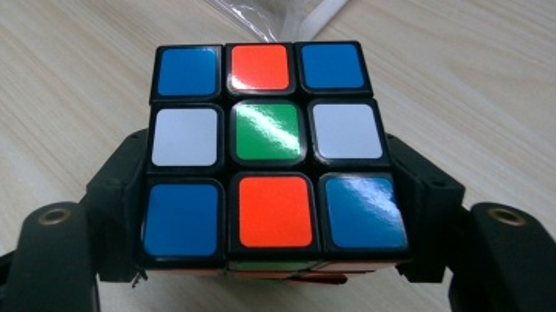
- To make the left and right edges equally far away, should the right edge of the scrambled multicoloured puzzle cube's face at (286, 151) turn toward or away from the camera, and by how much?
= Turn it toward the camera by 6°
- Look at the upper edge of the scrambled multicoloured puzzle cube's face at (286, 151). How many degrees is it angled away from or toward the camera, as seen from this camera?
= Away by 22°
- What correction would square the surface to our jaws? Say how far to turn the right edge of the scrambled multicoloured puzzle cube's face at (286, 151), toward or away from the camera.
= Turn it away from the camera by 3°
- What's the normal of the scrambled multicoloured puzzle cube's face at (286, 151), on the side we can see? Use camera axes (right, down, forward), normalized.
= x=0.08, y=-0.36, z=-0.93
